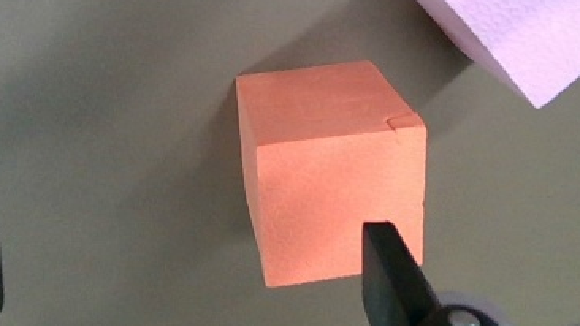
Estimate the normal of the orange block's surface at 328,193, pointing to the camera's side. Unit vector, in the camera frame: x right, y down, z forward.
(0.18, 0.51, -0.84)
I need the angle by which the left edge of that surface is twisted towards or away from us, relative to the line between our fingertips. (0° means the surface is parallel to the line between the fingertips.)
4 deg towards.
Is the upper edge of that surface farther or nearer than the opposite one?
Nearer.
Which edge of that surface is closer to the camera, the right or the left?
Left.
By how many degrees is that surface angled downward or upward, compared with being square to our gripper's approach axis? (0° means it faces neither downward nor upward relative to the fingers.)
10 deg down.
